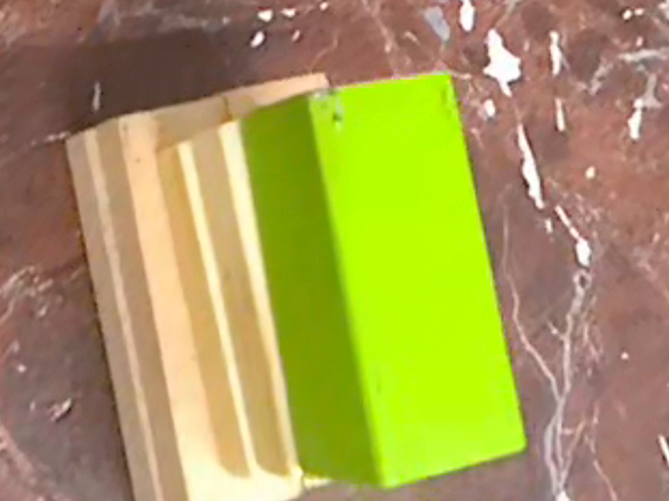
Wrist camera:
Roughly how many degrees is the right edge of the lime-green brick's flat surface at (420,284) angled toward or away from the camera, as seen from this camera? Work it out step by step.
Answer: Normal (right, down, forward): [0.47, -0.07, -0.88]
Result: 31° away
